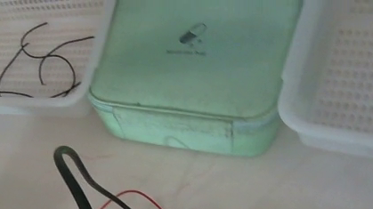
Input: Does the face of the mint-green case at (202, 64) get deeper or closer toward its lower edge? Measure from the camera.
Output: closer
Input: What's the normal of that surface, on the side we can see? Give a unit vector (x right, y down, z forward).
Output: x=-0.10, y=-0.54, z=-0.83
